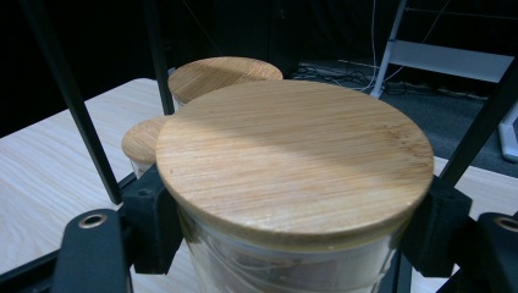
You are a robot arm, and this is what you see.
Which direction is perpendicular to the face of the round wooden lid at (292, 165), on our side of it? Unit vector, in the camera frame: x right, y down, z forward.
(0.00, -0.79, -0.61)

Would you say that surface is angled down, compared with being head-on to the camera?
No

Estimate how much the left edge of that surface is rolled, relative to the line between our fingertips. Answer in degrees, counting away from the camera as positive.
1

